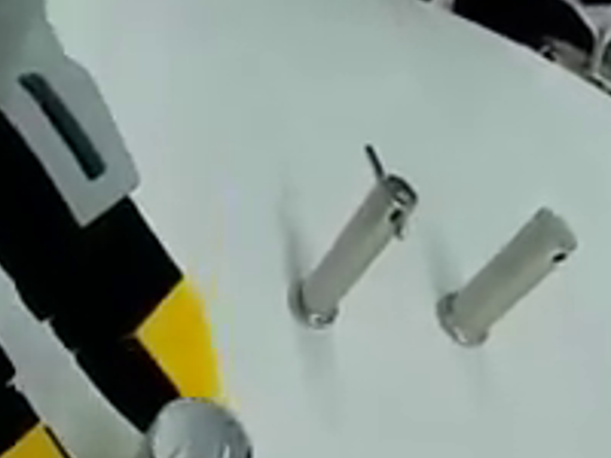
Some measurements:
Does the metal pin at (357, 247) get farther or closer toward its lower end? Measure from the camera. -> farther
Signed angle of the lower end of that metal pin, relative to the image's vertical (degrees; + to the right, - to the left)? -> -38
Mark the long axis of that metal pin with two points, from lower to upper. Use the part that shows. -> (301, 318) and (411, 176)
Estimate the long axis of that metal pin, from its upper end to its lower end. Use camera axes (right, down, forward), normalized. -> [-0.43, 0.65, 0.63]
